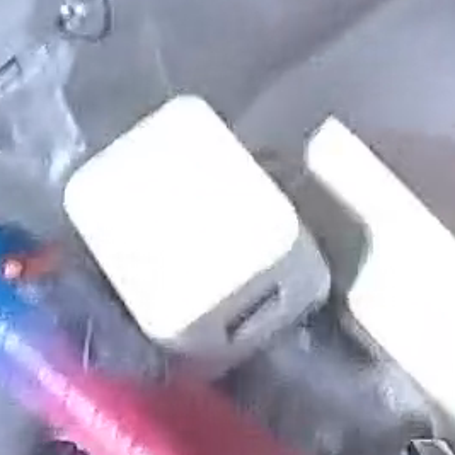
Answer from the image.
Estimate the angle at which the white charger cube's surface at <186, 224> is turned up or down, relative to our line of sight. Up by 29 degrees
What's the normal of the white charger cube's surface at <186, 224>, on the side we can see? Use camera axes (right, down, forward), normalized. [-0.33, -0.45, -0.83]
